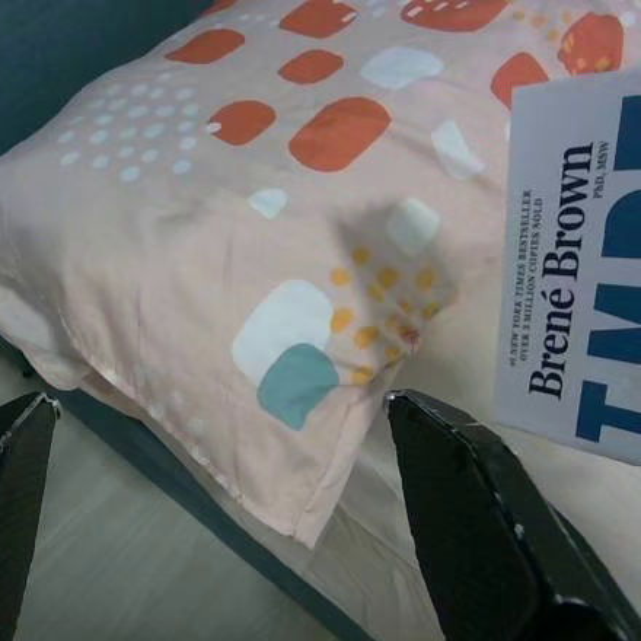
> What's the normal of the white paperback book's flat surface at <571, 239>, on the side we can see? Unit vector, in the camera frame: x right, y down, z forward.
(-0.69, 0.28, -0.66)
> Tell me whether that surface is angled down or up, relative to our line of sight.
down
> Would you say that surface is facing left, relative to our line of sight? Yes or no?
yes
